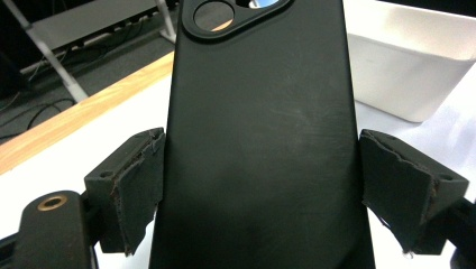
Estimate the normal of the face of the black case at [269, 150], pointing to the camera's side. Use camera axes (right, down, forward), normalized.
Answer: x=0.02, y=-0.26, z=-0.97
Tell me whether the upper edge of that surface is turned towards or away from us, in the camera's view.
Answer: away from us
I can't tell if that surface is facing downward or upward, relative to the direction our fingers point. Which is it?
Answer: upward
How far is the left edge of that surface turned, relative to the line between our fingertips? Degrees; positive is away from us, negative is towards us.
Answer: -1
